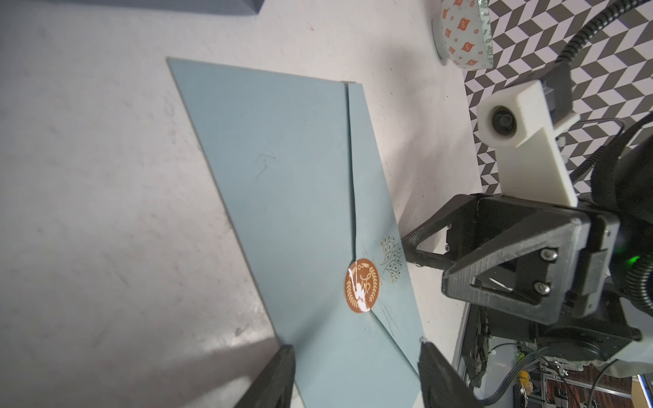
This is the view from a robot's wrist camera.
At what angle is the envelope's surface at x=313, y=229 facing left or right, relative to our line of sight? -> 40° right.
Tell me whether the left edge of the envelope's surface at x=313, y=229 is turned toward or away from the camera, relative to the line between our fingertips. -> Toward.
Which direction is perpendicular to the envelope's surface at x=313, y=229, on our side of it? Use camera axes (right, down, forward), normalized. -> (0.69, -0.09, -0.72)
